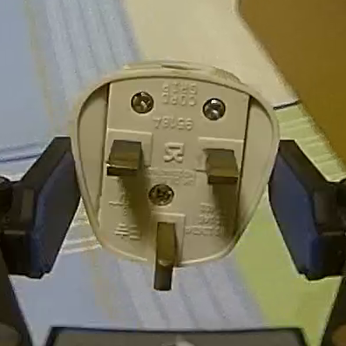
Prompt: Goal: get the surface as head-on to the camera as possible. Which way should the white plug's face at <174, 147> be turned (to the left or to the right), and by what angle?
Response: 0 deg

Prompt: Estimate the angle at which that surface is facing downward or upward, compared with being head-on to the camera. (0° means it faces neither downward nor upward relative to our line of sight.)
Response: down by 4 deg

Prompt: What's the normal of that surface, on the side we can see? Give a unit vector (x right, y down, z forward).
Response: (-0.01, 0.10, -0.99)

